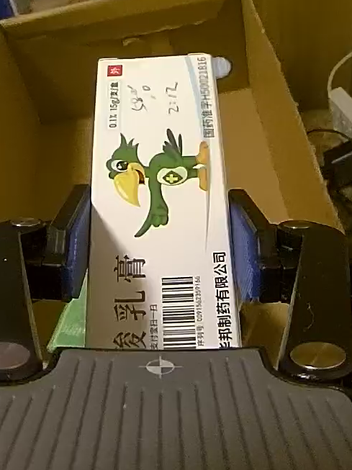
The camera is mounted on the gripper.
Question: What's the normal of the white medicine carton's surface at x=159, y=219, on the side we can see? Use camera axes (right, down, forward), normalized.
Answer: (-0.04, -0.36, -0.93)

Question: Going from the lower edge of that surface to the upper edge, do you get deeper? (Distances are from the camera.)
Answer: Yes

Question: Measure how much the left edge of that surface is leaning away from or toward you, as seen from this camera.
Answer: Away by 4 degrees

